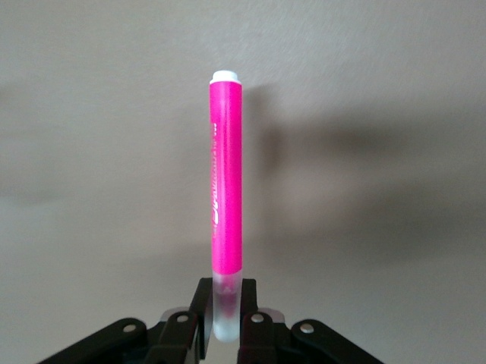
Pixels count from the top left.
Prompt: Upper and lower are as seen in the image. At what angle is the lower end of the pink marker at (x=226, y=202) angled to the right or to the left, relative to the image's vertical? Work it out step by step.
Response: Ends: lower (x=227, y=341); upper (x=225, y=70)
Result: 1 degree right

